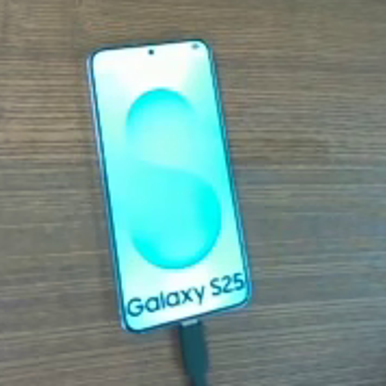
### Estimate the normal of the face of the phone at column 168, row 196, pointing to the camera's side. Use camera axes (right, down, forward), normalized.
(0.28, -0.01, -0.96)

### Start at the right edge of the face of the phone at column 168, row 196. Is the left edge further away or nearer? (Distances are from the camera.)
Nearer.

